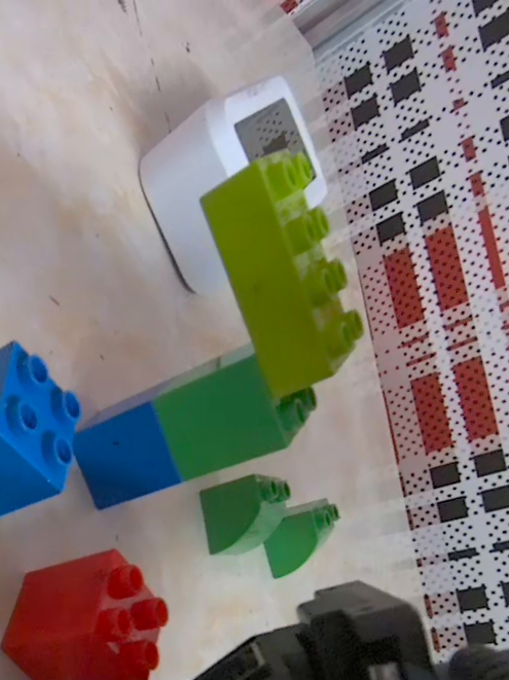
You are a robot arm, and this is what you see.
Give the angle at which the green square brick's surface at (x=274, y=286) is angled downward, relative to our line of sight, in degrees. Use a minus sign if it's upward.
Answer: 9
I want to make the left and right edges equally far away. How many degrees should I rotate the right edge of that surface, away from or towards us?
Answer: Turn it 15 degrees away from us
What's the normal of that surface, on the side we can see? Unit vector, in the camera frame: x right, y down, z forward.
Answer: (-0.27, 0.21, -0.94)
